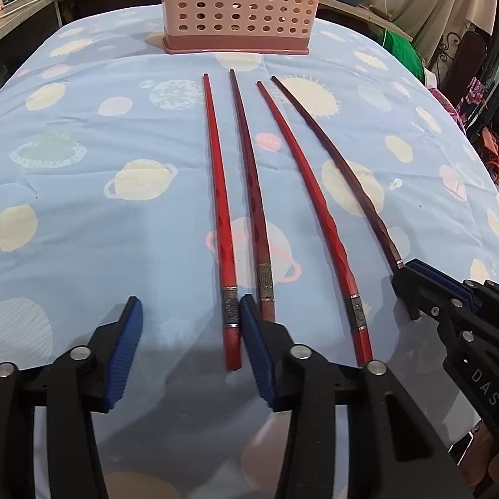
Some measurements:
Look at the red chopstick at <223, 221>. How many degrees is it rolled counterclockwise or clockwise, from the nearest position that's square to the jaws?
Counterclockwise by 2°
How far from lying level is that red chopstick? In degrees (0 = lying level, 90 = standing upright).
1°
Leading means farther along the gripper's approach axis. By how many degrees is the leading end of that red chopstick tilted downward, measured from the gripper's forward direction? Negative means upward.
-47
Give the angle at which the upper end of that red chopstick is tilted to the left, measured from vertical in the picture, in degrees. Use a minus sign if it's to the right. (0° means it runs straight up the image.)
5
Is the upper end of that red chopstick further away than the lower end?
Yes
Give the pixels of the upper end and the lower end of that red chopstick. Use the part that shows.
<205, 73> and <233, 370>
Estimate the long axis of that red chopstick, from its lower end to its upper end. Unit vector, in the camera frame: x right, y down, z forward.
(-0.12, -0.91, 0.40)
